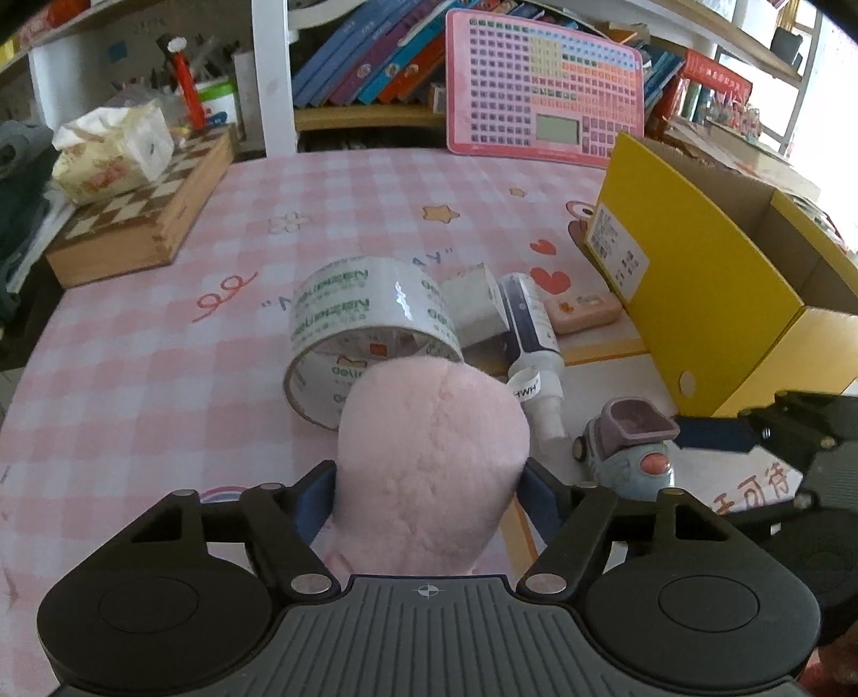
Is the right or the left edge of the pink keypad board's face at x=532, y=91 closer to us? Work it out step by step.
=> Normal (right, down, forward): [0.19, 0.41, -0.89]
Result: Left.
